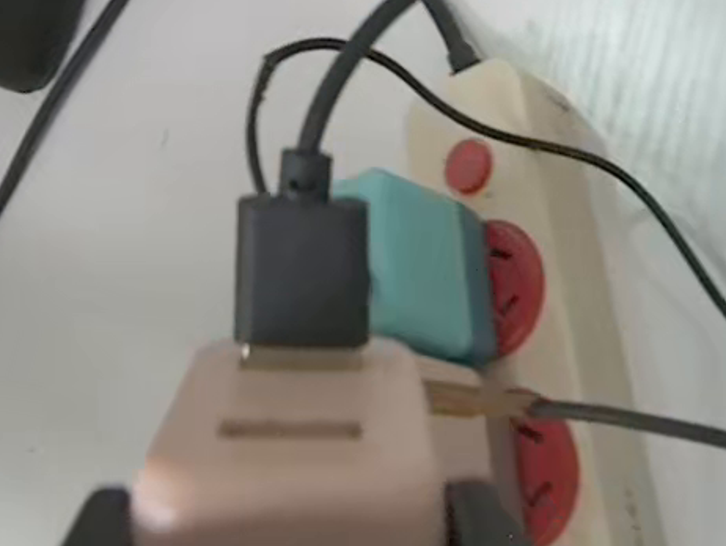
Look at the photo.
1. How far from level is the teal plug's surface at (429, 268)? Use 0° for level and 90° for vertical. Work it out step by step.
Normal (right, down, forward): [0.75, -0.31, -0.59]
Up: [-0.61, -0.26, -0.74]
Result: 86°
